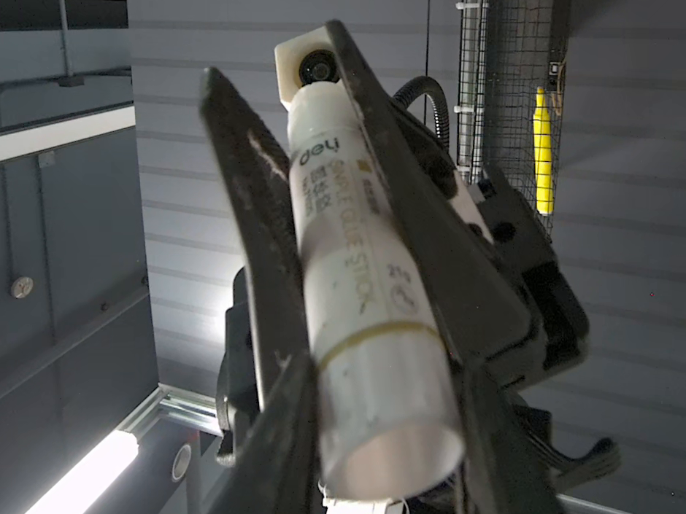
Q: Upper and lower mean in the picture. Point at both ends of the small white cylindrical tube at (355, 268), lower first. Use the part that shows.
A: (410, 497) and (310, 83)
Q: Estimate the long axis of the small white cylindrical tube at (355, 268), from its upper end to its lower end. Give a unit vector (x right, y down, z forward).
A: [0.19, 0.74, -0.64]
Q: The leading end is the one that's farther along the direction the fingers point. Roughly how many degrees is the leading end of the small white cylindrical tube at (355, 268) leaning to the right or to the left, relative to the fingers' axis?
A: 15° left
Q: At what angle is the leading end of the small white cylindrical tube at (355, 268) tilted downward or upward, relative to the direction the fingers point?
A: 7° up
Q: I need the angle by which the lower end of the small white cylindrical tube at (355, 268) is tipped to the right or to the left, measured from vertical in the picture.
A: 14° right
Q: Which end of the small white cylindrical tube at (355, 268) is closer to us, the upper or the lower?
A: lower
